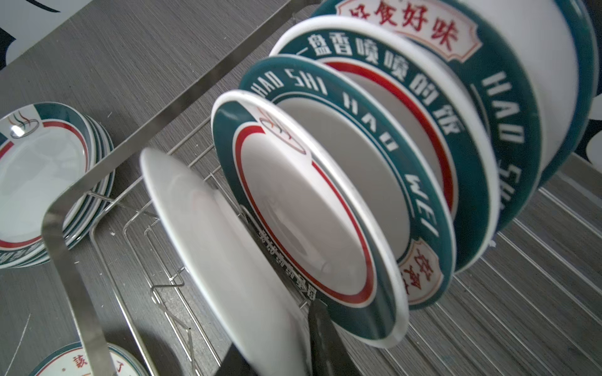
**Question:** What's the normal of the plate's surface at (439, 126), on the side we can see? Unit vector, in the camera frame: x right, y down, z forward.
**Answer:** [-0.68, 0.41, -0.61]

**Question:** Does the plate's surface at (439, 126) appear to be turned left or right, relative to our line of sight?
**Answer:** Left.

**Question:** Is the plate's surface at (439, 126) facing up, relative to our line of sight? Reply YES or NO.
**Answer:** NO

